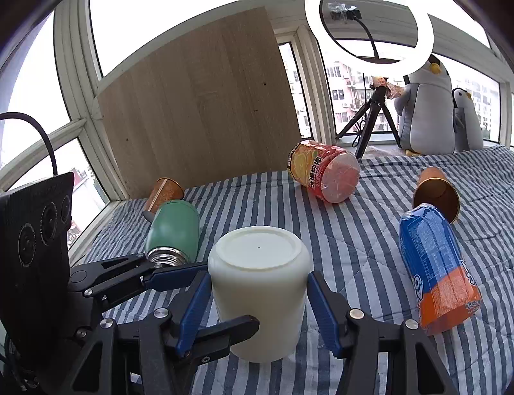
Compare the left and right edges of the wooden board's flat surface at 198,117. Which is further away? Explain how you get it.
Normal (right, down, forward): x=-0.17, y=0.43, z=-0.89
Result: Left
